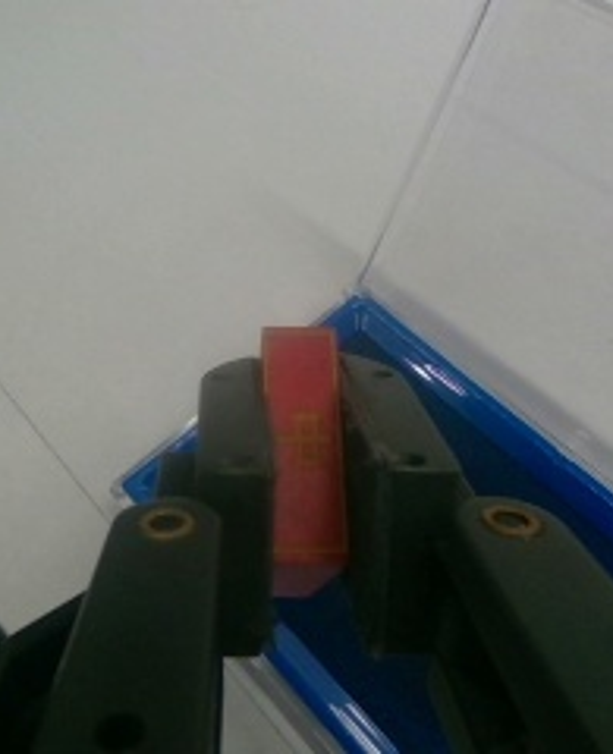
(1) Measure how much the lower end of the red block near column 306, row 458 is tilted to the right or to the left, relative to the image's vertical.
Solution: 4 degrees right
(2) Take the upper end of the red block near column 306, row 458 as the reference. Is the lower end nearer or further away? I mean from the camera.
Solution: nearer
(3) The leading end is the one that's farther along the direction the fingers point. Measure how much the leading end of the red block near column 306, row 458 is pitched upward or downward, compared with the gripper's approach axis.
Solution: 43 degrees up
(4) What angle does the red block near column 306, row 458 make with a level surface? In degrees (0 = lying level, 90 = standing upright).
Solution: 1 degree
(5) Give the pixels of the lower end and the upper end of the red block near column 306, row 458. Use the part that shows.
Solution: column 315, row 595 and column 298, row 326
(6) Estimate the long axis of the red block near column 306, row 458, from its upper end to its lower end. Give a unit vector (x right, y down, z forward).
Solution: (0.06, 0.87, -0.49)
